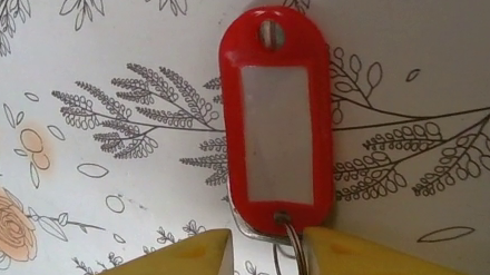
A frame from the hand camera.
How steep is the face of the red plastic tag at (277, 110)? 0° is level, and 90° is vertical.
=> 4°
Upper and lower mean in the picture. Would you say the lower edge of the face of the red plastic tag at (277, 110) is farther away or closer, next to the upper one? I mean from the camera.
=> farther away
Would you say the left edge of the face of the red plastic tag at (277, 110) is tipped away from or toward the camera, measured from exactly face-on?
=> away
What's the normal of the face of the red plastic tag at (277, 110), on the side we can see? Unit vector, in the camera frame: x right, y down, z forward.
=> (-0.36, 0.42, -0.83)
